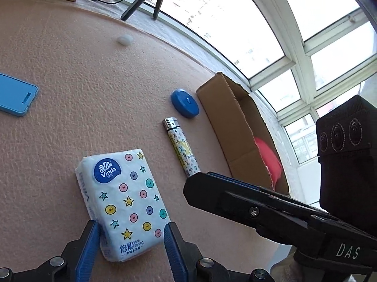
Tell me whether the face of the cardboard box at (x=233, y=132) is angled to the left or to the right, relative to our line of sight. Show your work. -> Normal (right, down, forward): x=-0.66, y=-0.01, z=-0.75
Result: to the left
